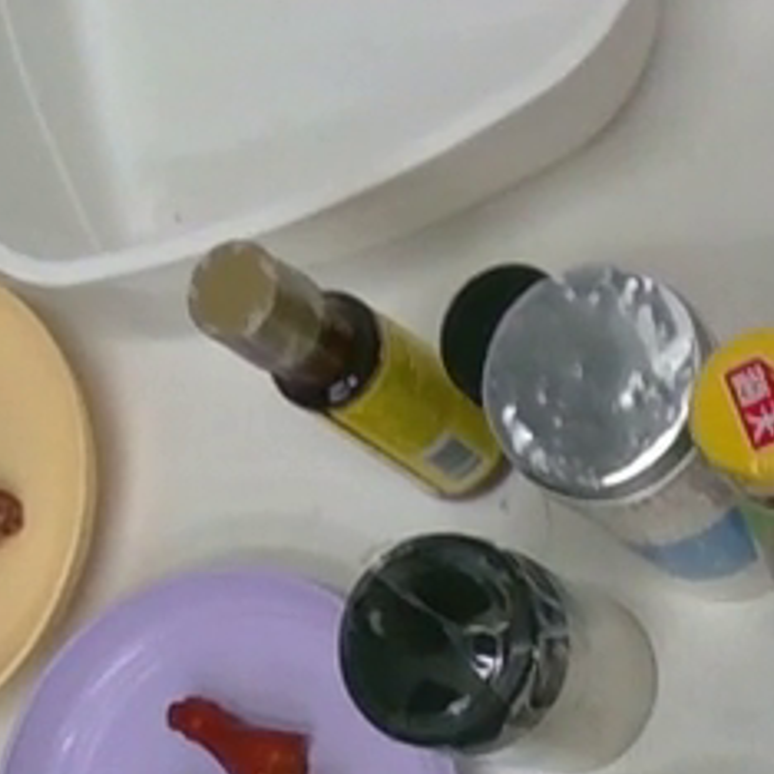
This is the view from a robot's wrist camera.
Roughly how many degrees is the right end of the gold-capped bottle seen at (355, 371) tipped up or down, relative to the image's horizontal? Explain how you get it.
Ends: right (500, 475); left (201, 260)
Result: 36° down
